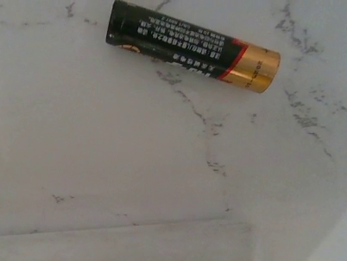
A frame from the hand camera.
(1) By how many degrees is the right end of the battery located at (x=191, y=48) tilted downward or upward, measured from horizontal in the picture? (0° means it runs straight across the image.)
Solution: 19° down
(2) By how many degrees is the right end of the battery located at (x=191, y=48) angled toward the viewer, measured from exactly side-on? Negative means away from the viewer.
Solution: -7
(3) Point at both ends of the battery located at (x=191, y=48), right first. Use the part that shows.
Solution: (x=274, y=77) and (x=109, y=20)
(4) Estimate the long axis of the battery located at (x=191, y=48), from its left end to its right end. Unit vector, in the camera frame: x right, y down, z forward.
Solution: [0.94, 0.32, 0.15]
